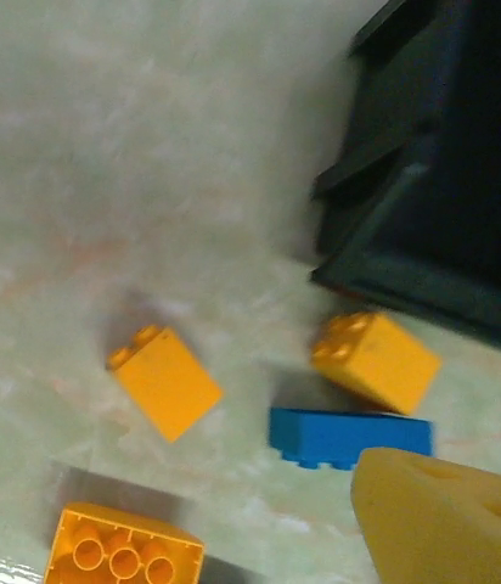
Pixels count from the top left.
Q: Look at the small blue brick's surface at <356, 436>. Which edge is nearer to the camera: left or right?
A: Left.
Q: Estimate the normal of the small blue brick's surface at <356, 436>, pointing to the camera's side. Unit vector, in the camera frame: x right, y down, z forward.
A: x=0.40, y=-0.15, z=-0.91
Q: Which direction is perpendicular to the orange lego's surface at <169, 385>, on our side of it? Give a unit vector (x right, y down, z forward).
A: x=0.38, y=-0.11, z=-0.92
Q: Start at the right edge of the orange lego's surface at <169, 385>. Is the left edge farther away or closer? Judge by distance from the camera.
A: Closer.
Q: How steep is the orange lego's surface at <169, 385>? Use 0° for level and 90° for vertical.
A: 1°.
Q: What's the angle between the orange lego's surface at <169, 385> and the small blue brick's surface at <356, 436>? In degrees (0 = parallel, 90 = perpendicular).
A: 3°.
